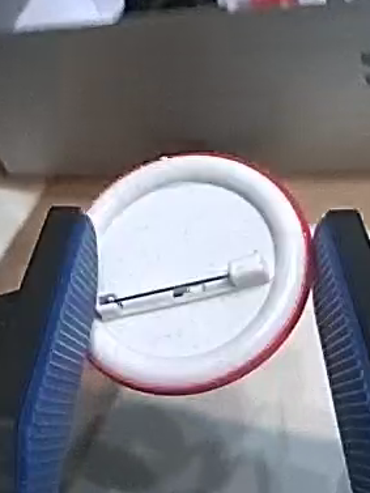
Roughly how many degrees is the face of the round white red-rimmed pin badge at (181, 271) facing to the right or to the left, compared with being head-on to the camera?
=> to the left by 10°
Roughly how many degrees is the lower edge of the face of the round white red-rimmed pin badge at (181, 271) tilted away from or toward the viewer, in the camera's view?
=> toward the viewer by 21°
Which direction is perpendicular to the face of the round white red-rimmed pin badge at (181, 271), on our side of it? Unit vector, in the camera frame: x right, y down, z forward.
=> [-0.16, -0.38, -0.91]
